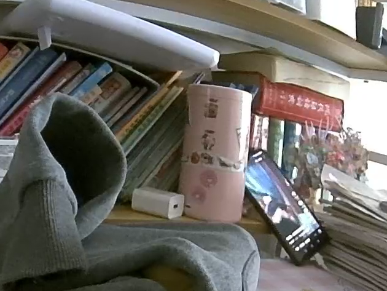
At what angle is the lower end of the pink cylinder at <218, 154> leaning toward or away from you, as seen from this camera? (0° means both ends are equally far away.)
1° away.
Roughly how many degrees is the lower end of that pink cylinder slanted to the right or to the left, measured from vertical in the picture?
7° left.
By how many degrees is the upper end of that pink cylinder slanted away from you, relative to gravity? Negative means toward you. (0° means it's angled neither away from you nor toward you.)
2
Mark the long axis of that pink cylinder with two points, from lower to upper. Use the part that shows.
<208, 220> and <225, 87>
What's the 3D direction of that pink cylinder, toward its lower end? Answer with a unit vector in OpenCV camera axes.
x=-0.15, y=0.99, z=0.01
